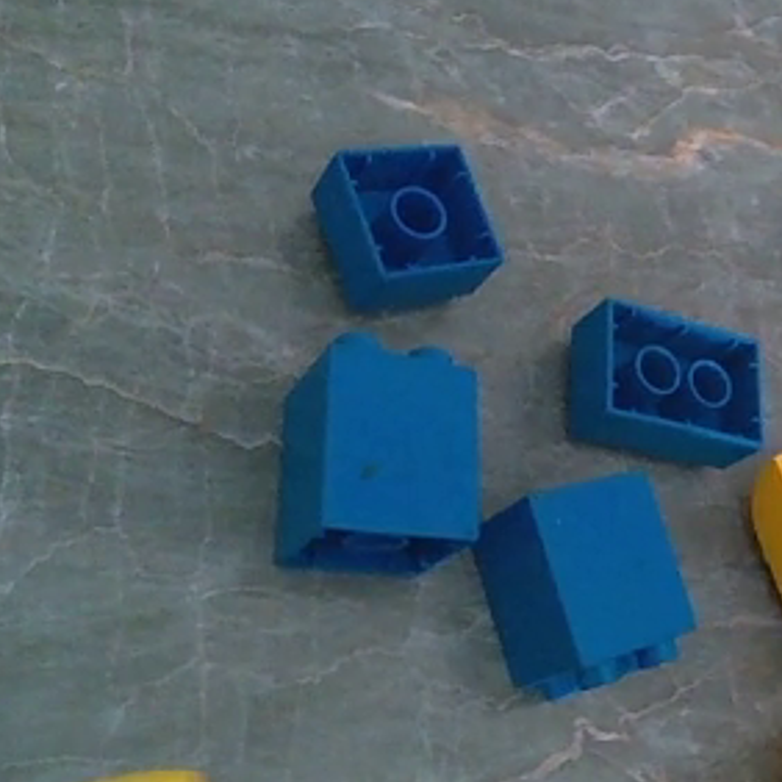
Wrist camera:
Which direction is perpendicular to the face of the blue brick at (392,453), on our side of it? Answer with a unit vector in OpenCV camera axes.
[0.37, -0.36, -0.86]
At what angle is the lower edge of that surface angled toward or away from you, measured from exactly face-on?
20° toward me
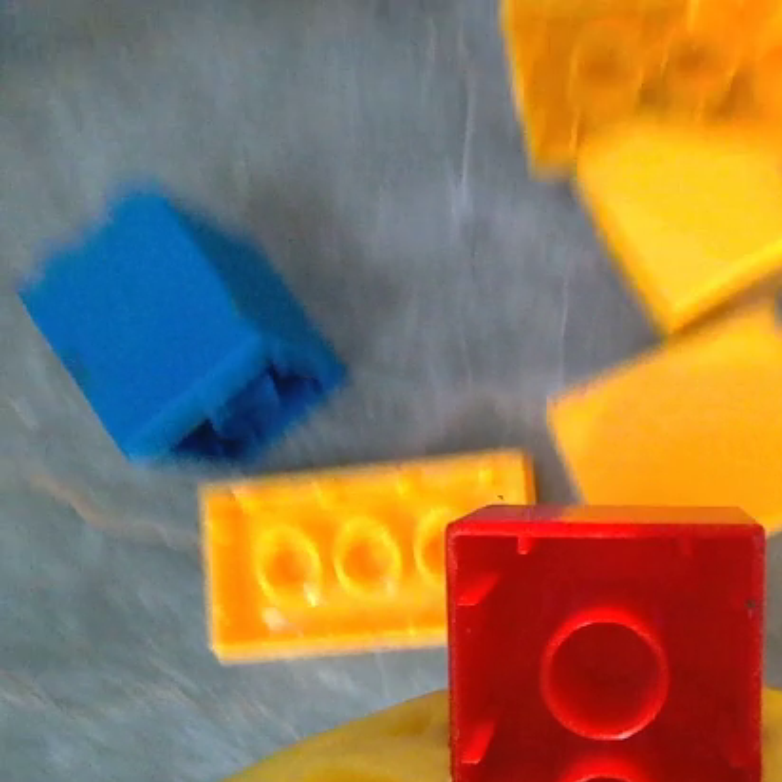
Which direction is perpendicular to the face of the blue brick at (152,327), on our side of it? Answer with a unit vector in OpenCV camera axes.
[-0.40, -0.13, -0.91]
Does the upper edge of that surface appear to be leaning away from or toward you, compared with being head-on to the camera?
Away from me
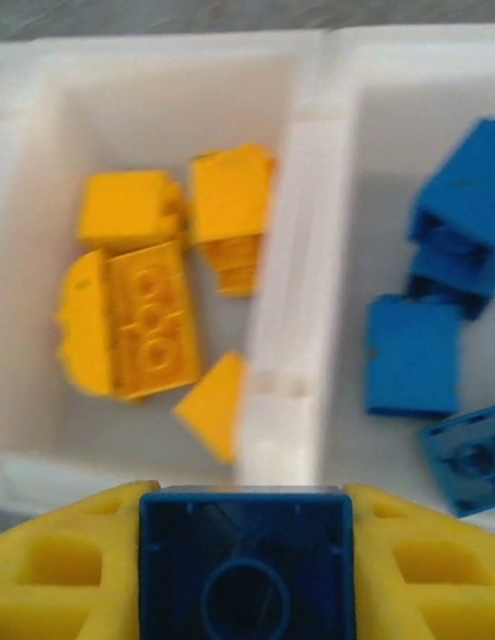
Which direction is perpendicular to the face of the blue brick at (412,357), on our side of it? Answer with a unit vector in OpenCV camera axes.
[-0.19, -0.28, -0.94]
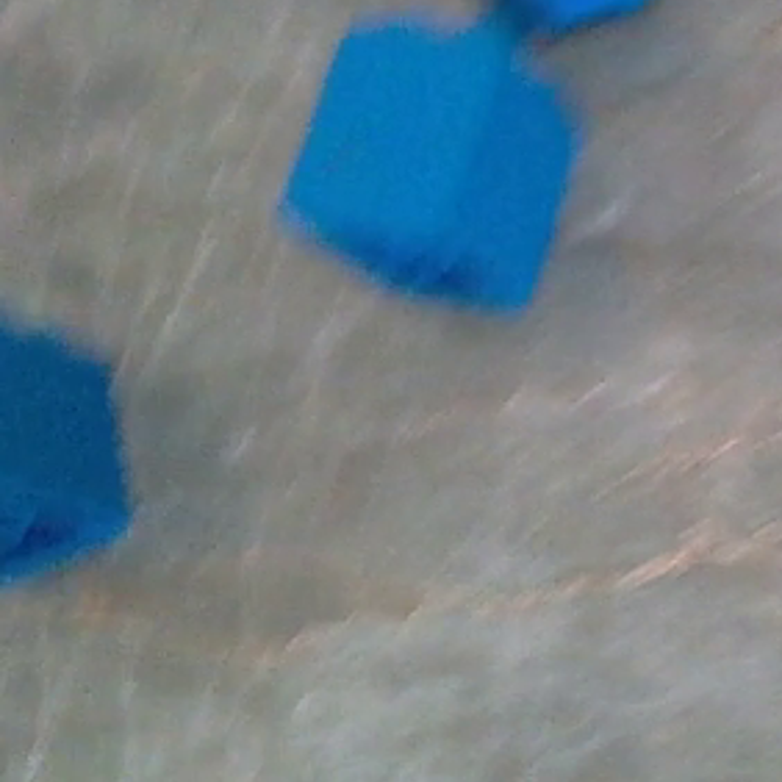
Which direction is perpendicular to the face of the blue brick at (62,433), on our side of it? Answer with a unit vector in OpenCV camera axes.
[0.81, -0.40, -0.42]
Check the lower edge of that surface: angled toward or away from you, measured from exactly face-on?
Toward me
